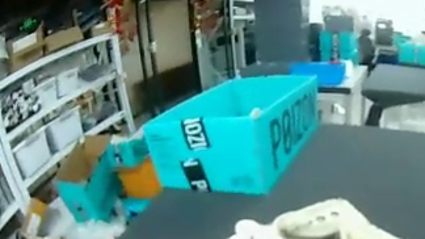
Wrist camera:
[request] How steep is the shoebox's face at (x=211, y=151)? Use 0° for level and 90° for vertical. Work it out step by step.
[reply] Normal (right, down, forward): (-0.53, 0.32, -0.78)
Up: (-0.21, -0.94, -0.27)
Result: 89 deg
